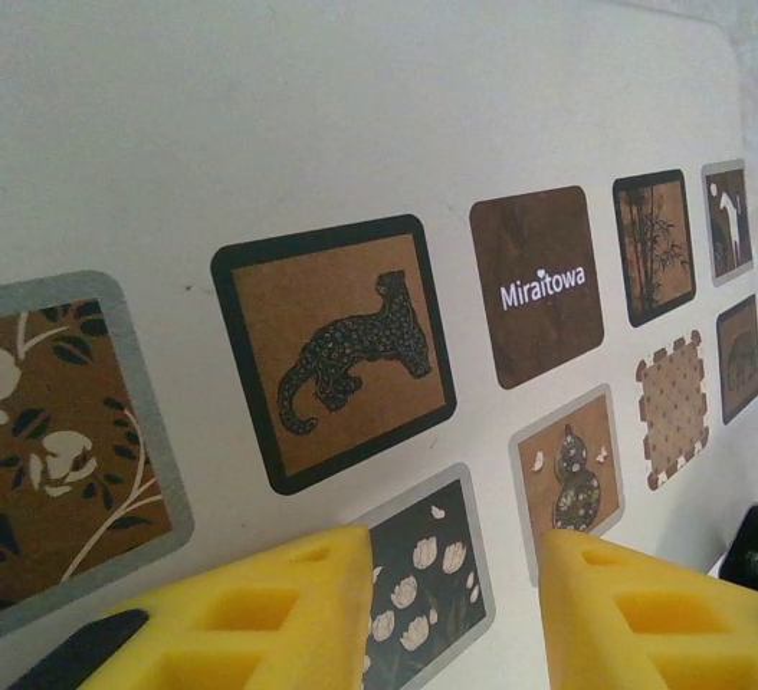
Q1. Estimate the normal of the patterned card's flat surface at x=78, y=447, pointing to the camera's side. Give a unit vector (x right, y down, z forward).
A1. x=0.55, y=-0.01, z=-0.83

